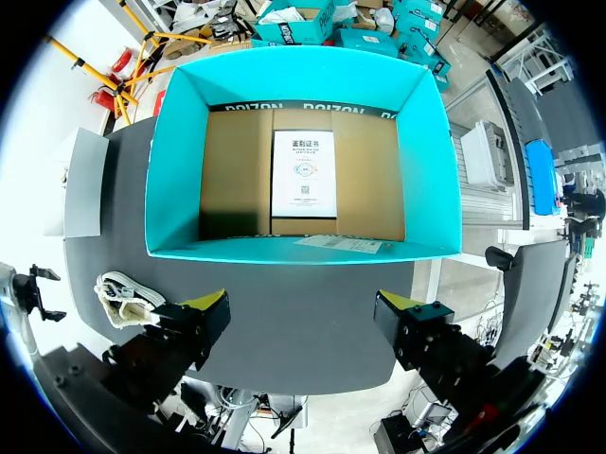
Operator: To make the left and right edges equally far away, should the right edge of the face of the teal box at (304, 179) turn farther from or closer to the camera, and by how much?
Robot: Turn it closer to the camera by 1°
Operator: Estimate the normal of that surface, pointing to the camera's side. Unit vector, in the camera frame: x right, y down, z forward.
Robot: [0.00, 0.01, -1.00]
